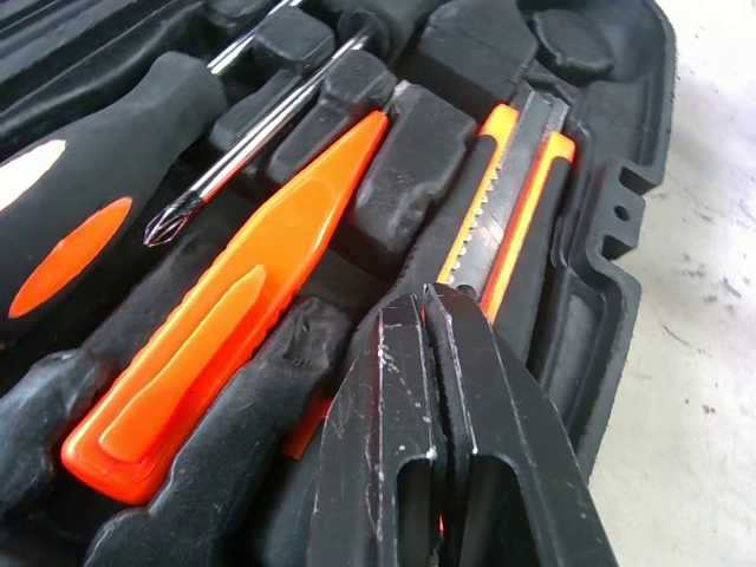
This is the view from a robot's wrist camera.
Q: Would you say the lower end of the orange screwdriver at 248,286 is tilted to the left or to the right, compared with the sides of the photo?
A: To the left
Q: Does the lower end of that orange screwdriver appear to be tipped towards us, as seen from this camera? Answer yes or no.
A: Yes
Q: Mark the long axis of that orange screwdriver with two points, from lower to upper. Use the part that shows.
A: 94,487 and 383,112
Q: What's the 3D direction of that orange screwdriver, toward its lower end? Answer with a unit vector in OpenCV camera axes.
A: x=-0.47, y=0.76, z=-0.44
